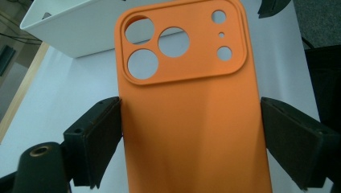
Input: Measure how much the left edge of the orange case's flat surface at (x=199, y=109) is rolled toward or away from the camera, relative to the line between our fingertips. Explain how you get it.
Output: Normal (right, down, forward): [-0.07, -0.06, -1.00]
Line between the fingertips: [1.00, 0.00, 0.00]
Result: 4° away
